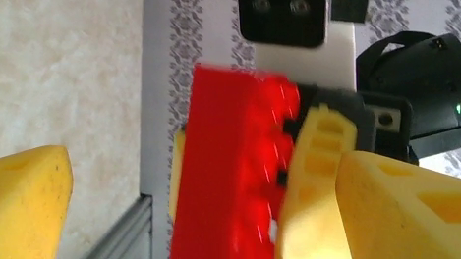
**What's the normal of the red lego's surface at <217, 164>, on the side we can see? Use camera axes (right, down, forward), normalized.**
(-0.34, 0.09, -0.94)

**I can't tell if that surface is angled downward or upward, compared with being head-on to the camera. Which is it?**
Downward.

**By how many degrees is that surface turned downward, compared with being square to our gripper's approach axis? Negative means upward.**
-35

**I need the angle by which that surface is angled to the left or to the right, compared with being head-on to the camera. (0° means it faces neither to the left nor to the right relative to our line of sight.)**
To the left by 22 degrees.

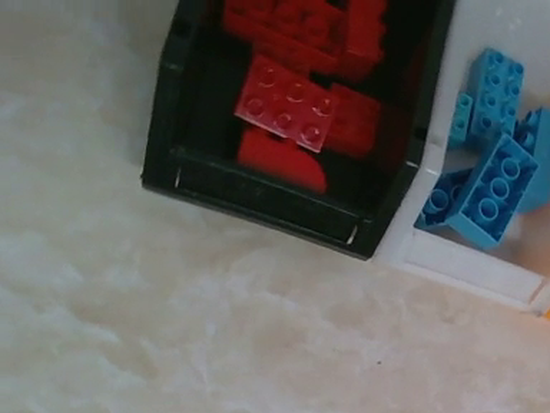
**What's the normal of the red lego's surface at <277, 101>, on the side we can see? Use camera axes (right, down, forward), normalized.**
(0.19, 0.00, -0.98)

